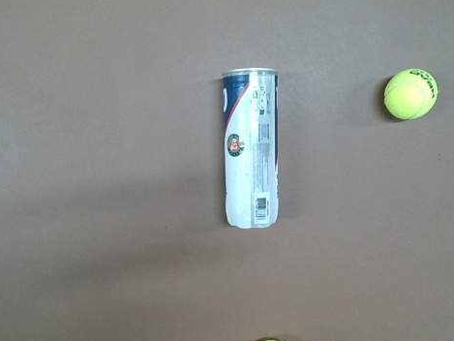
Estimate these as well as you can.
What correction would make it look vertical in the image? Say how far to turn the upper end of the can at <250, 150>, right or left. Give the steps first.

Ends: upper <249, 68>; lower <252, 227>
Result: turn it 1 degree right

